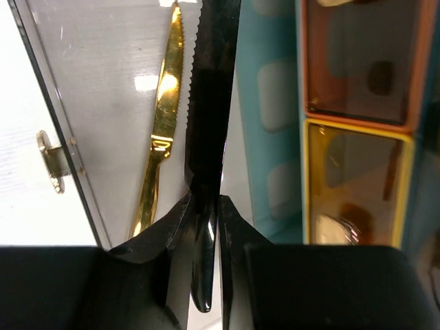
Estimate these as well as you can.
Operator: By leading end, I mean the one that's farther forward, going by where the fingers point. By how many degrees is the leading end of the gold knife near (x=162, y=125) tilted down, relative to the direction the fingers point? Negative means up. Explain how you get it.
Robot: Ends: upper (x=184, y=4); lower (x=143, y=235)
Axis, lower to upper (right, down, forward): [0.22, -0.96, -0.20]
Fingers: [0.00, -0.76, 0.65]
Result: -52
